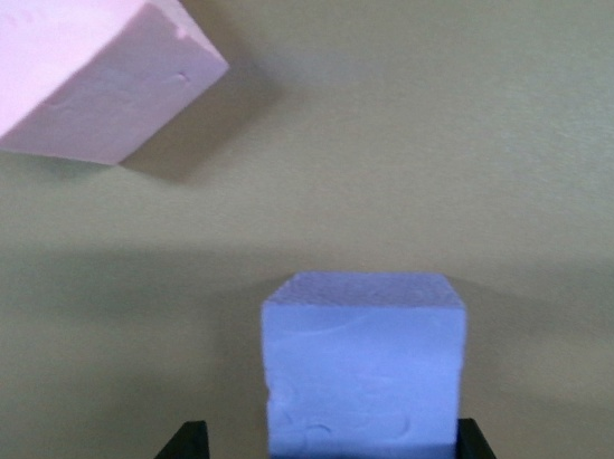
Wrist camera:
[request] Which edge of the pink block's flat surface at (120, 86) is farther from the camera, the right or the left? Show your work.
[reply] Normal (right, down, forward): x=0.62, y=0.78, z=0.00
Result: The right edge.
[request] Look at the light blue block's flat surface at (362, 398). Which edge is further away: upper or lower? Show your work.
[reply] Normal (right, down, forward): x=-0.17, y=0.09, z=-0.98
Result: The lower edge.
